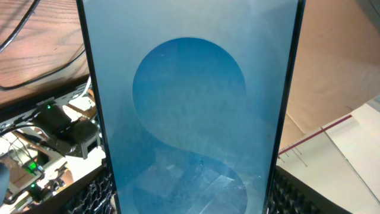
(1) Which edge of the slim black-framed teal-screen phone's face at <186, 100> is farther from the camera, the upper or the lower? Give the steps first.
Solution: Normal (right, down, forward): x=0.00, y=0.29, z=-0.96
Result: Lower.
